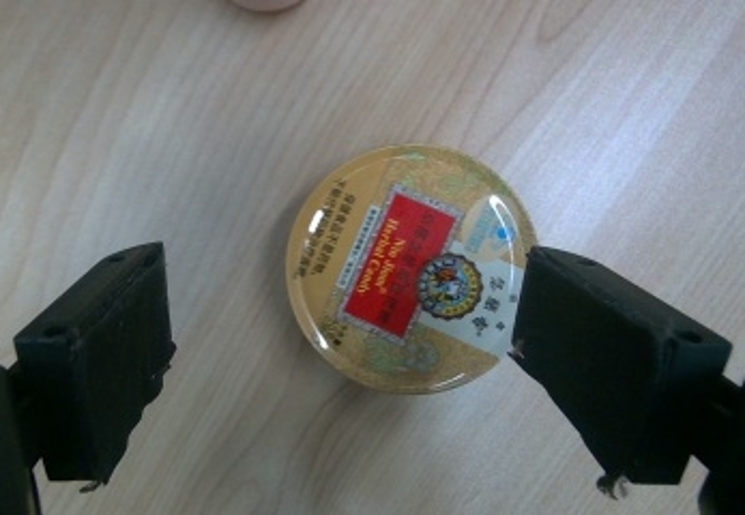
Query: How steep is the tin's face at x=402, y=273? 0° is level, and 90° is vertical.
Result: 0°
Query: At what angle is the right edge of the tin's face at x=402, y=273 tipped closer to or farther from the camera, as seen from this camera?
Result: 7° farther
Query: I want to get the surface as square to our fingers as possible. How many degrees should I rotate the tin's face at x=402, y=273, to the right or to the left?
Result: turn it 5° right
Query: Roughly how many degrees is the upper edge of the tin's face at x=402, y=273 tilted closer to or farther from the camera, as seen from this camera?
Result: 2° closer
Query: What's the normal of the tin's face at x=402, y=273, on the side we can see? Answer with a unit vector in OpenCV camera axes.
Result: [0.06, 0.01, -1.00]
